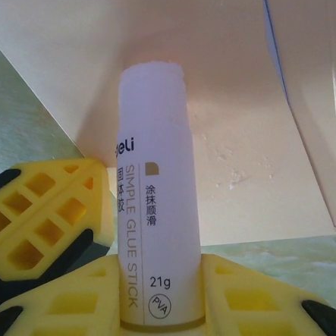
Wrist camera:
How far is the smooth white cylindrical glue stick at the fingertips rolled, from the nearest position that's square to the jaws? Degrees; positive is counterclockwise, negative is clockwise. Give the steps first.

Ends: upper column 147, row 62; lower column 162, row 329
Axis, lower to upper (right, down, forward): [-0.06, -0.97, 0.23]
Fingers: [-0.04, -0.46, 0.89]
Result: 3

